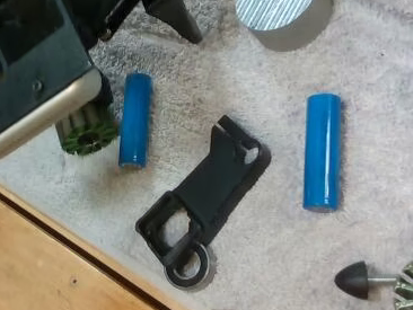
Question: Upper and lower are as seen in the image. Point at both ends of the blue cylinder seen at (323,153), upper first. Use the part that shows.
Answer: (324,94) and (321,211)

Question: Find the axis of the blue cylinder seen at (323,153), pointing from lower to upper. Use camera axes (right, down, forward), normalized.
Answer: [0.06, -0.96, 0.26]

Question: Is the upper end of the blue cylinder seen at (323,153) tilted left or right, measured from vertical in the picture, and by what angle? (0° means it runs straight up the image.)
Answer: 1° right

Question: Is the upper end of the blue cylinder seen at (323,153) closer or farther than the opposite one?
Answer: farther

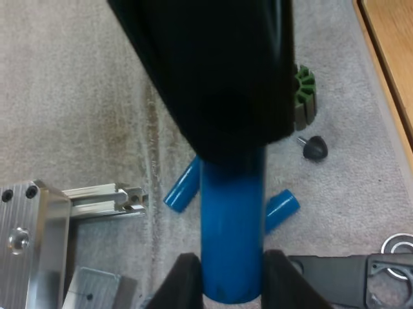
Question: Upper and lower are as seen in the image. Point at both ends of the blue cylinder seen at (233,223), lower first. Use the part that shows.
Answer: (233,303) and (233,147)

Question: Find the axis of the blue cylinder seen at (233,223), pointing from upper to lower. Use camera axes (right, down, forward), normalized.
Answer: [0.02, 0.98, 0.20]

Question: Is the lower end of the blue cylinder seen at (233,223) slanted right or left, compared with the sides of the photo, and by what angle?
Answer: 0°

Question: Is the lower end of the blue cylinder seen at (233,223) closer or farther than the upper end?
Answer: farther

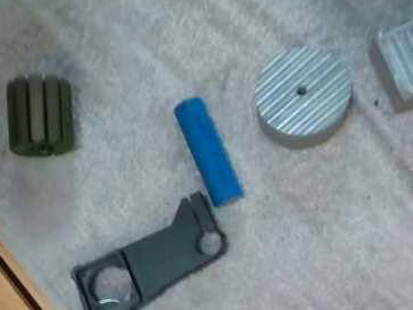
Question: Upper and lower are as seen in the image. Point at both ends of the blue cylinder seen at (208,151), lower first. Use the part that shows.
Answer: (230,202) and (186,100)

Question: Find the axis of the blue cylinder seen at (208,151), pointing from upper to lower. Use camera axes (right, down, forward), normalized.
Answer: [0.39, 0.88, -0.27]

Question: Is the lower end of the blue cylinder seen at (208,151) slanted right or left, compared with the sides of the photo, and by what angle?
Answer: 24° right

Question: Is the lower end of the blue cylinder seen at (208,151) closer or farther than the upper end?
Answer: closer

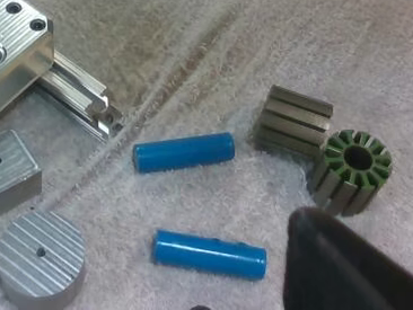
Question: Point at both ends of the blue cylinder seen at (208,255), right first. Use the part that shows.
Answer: (265,265) and (153,245)

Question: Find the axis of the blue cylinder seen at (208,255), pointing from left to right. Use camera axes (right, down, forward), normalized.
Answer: [0.98, 0.15, 0.09]

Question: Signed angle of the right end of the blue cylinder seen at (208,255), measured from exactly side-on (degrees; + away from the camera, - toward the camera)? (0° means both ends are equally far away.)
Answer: 6

